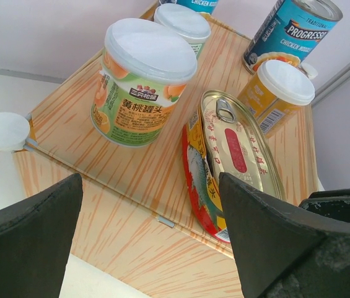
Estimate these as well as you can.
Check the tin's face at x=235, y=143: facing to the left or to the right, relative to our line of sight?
To the right.
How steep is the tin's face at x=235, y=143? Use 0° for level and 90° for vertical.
1°.
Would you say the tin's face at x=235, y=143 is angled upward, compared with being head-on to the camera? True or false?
True.
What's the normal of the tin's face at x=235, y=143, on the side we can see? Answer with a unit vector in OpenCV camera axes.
(0.40, -0.57, -0.72)
